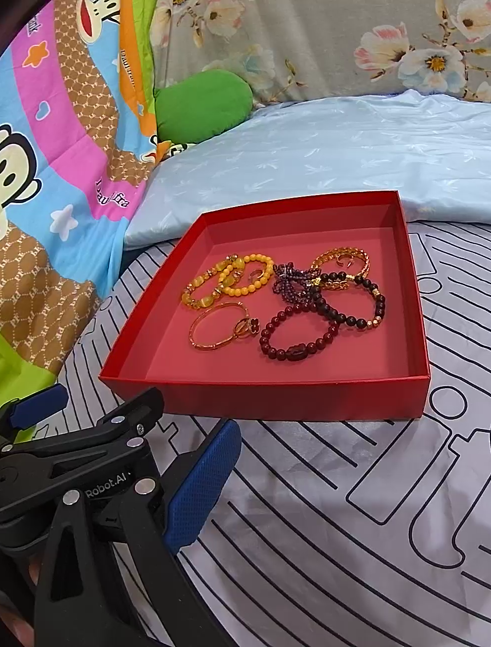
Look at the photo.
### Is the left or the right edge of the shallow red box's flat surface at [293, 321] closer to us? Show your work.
Normal (right, down, forward): [-0.34, -0.66, -0.67]
Result: Right

